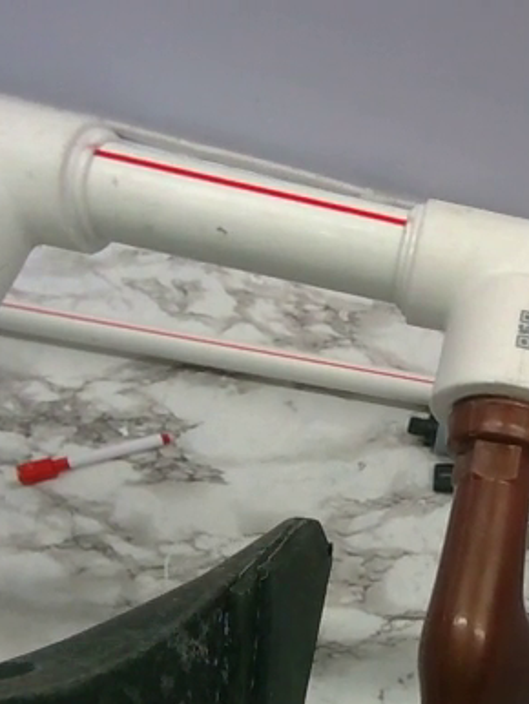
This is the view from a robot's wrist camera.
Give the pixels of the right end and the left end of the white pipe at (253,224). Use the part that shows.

(401,257) and (84,187)

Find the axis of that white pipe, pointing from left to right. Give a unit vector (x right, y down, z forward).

x=0.95, y=0.19, z=-0.25

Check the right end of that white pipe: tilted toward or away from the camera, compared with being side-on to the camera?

Toward.

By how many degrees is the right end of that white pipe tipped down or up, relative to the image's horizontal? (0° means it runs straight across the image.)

12° down.

